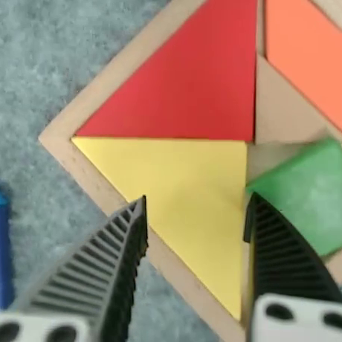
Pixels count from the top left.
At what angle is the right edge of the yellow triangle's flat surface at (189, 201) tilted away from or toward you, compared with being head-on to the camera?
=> toward by 5 degrees
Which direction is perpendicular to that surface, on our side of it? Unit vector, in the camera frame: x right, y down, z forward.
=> (-0.13, 0.06, -0.99)
